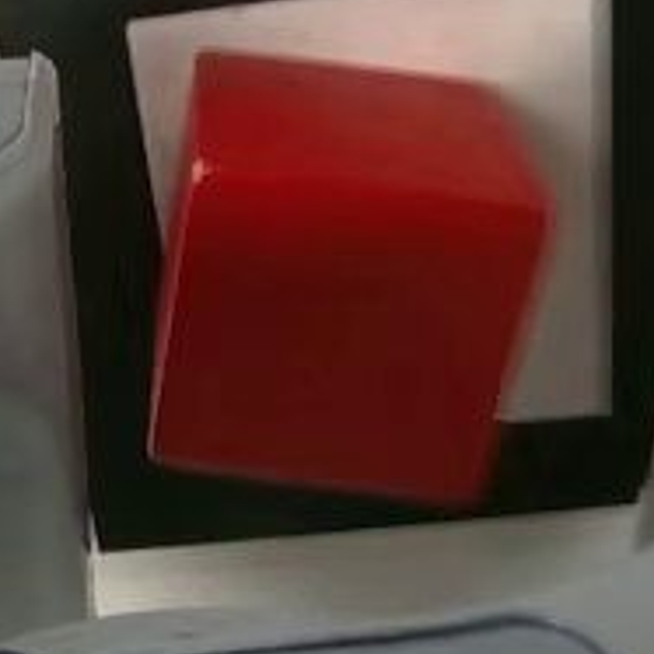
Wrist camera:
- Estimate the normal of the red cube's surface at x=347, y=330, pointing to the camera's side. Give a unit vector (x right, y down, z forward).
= [0.05, 0.52, -0.85]
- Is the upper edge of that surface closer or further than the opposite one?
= closer
